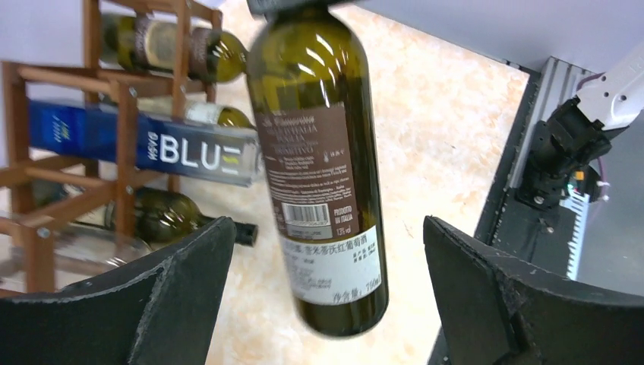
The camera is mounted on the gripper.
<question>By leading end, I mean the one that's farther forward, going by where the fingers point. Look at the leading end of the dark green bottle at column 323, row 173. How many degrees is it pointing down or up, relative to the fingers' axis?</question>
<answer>Up by 55 deg</answer>
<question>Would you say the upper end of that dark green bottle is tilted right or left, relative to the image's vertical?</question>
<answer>Left</answer>
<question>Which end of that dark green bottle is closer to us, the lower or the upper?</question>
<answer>Upper</answer>
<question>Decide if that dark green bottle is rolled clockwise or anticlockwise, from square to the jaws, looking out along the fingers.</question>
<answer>Anticlockwise</answer>
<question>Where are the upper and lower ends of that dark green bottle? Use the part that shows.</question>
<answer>column 298, row 7 and column 346, row 336</answer>
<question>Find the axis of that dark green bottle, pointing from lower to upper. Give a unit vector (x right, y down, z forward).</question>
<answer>(-0.14, -0.96, -0.25)</answer>
